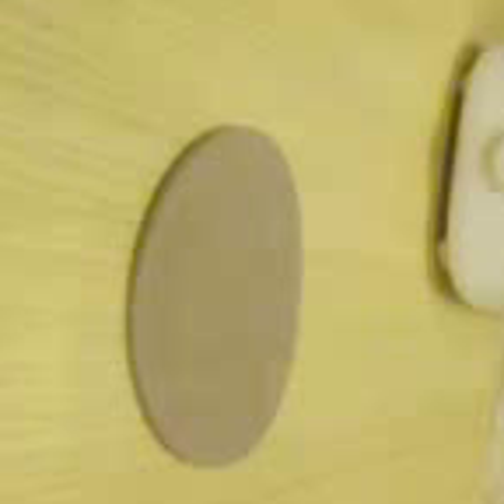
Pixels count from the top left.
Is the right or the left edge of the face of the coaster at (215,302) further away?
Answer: Right.
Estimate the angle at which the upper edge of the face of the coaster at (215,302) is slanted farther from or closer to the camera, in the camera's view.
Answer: 7° closer.
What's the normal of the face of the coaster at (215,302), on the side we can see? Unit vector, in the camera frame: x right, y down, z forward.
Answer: [0.87, 0.05, -0.49]
